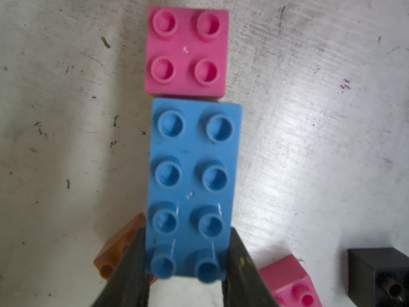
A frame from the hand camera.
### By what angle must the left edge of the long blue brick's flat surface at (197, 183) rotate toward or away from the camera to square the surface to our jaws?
0 degrees.

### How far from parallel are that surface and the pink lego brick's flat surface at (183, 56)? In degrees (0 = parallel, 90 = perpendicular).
2 degrees.

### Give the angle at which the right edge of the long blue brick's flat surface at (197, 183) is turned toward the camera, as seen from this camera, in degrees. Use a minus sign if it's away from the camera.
-3

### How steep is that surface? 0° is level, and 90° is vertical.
4 degrees.

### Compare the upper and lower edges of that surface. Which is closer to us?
Upper.

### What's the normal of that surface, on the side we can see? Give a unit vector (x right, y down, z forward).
[0.08, 0.24, -0.97]

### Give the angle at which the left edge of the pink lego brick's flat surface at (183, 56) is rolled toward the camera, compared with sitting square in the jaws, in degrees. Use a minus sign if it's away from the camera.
-2

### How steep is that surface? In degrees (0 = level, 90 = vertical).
4 degrees.

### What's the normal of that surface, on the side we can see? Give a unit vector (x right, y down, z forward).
[0.05, 0.22, -0.97]

